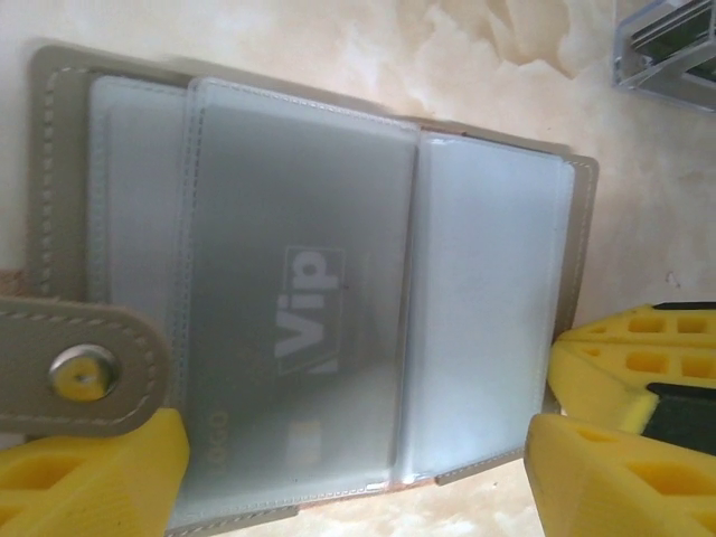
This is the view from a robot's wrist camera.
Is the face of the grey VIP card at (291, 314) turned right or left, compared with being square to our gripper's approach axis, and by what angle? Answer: Right by 28 deg
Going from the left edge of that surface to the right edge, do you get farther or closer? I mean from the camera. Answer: Farther
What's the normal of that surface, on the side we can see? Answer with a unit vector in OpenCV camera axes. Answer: [0.45, 0.06, -0.89]
